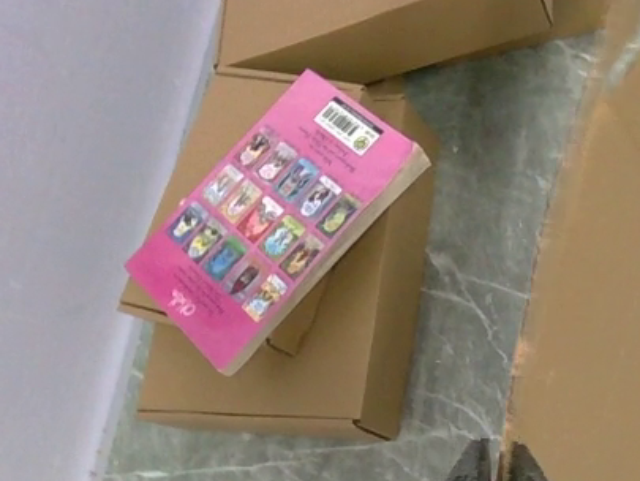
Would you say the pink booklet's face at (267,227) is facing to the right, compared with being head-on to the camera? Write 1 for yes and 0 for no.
0

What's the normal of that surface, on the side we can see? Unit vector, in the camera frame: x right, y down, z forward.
[-0.46, -0.44, -0.77]

